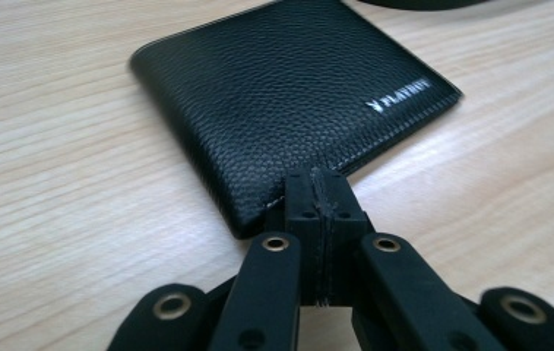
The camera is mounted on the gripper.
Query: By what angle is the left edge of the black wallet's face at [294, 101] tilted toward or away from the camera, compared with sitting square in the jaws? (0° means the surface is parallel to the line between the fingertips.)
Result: Toward by 2 degrees.
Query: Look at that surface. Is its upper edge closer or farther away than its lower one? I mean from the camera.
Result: Farther away.
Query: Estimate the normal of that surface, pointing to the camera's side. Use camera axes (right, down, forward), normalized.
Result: x=0.03, y=-0.49, z=-0.87
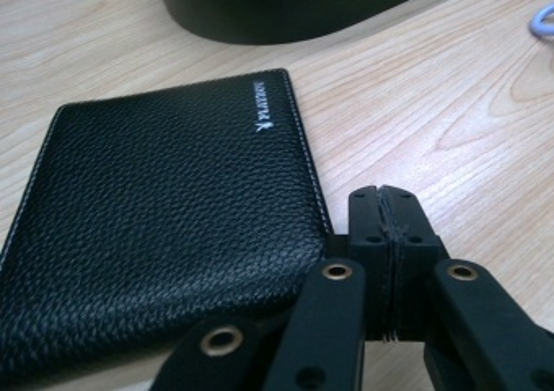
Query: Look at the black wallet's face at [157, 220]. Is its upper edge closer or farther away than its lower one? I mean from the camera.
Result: Farther away.
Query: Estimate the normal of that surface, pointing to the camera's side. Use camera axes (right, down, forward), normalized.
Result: x=-0.18, y=-0.58, z=-0.80
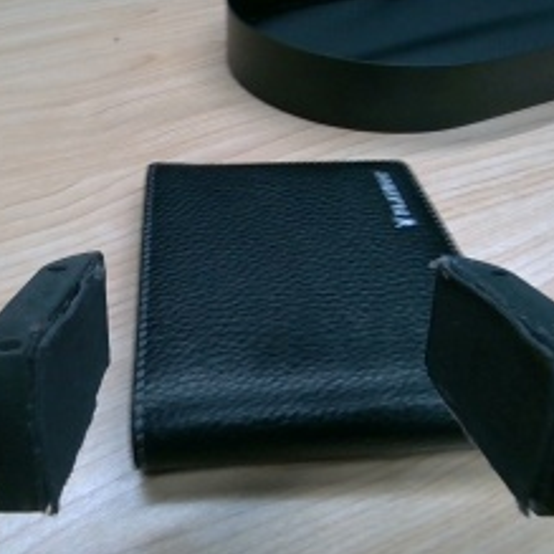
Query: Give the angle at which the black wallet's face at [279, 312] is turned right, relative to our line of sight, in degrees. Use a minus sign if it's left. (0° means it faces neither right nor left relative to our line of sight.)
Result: 7
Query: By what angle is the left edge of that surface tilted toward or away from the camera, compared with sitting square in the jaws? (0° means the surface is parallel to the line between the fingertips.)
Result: Toward by 1 degree.
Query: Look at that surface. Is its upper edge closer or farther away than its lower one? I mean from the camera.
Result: Farther away.
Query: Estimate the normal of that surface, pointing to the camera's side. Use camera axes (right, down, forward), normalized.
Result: x=0.09, y=-0.69, z=-0.72
